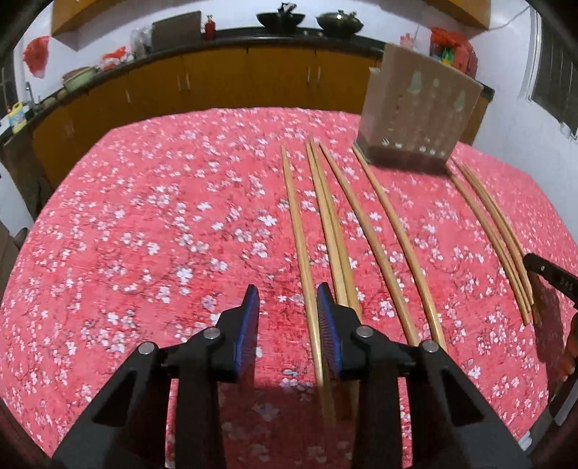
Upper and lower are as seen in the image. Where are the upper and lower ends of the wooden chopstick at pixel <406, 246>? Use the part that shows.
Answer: <352, 146> and <442, 352>
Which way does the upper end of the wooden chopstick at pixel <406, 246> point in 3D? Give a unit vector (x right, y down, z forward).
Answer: x=-0.08, y=-0.77, z=0.63
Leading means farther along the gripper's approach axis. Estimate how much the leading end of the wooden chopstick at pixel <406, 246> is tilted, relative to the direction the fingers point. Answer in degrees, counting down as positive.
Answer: -36
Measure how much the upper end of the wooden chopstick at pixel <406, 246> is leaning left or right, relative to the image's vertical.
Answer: Left by 23 degrees.
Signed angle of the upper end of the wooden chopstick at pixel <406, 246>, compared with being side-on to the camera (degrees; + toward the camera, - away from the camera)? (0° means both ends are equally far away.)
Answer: -36
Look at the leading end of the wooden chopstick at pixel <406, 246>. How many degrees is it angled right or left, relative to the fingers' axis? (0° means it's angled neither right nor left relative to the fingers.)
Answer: Left by 6 degrees.
